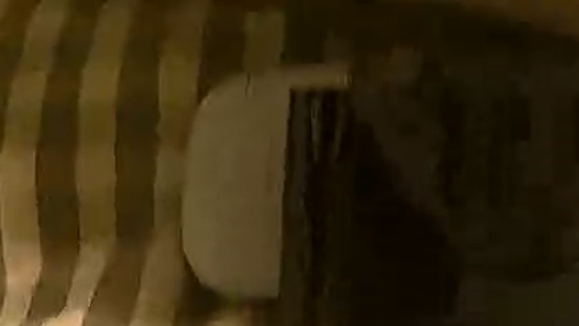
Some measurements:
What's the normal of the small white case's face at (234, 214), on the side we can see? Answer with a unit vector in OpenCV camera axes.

[-0.22, -0.36, -0.91]

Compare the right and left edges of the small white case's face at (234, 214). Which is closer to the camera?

Right

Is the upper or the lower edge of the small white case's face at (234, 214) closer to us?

Lower

